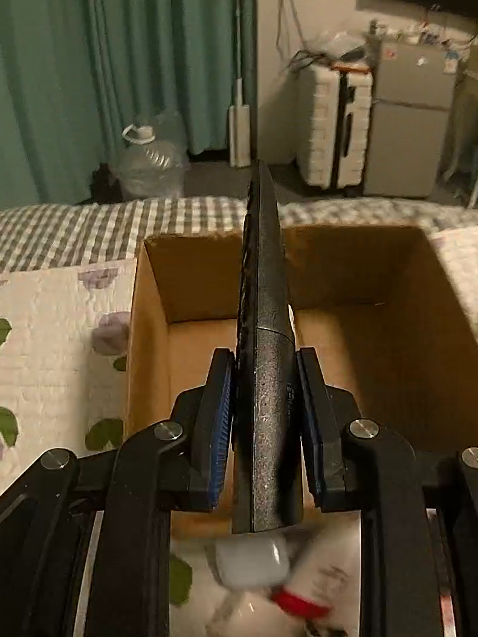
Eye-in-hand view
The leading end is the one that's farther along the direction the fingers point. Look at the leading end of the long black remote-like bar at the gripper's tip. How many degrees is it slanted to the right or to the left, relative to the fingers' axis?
left by 1°
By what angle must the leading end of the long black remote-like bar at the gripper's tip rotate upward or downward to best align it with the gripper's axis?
turn it down by 33°
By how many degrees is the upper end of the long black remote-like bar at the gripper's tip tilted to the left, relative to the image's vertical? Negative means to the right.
2
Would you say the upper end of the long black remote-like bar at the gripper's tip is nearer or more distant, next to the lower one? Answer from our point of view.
more distant
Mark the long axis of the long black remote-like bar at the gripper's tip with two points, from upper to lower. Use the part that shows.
x=260, y=163 and x=270, y=532
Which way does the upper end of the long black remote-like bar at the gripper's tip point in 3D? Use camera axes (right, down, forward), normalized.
x=0.02, y=-0.83, z=0.55
